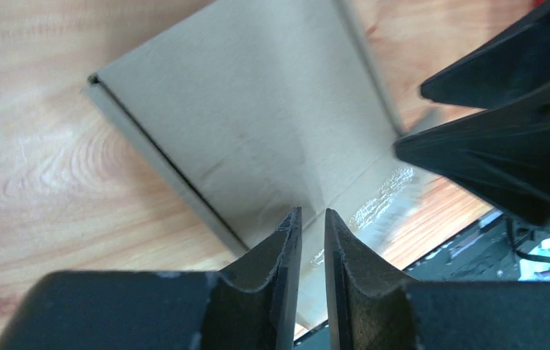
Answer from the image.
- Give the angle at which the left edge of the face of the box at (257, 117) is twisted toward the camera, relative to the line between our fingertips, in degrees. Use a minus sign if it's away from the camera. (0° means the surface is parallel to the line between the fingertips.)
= 30
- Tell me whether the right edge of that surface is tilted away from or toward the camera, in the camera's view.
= Away from the camera.
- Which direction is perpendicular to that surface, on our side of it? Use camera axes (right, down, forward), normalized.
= x=0.40, y=0.15, z=-0.90
